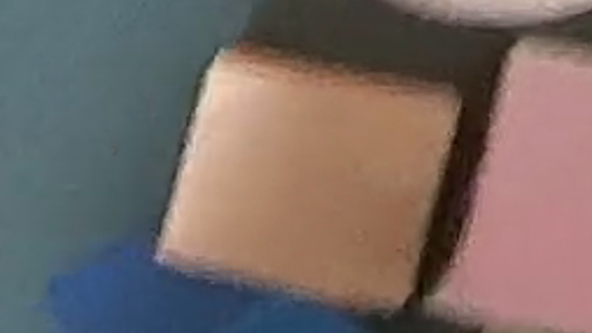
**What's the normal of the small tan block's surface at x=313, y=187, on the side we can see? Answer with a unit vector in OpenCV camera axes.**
[-0.08, 0.07, -0.99]

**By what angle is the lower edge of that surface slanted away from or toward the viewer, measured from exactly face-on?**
5° away from the viewer

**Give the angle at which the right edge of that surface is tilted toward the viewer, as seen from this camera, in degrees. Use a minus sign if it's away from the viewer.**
4

